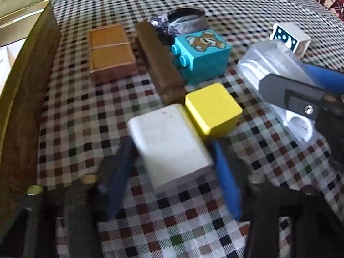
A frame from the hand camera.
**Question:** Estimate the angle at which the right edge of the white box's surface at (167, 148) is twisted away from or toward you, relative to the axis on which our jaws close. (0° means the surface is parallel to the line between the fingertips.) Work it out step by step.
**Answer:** Normal (right, down, forward): x=-0.01, y=-0.44, z=-0.90
Line between the fingertips: x=1.00, y=0.00, z=0.01
Result: Toward me by 1 degree.

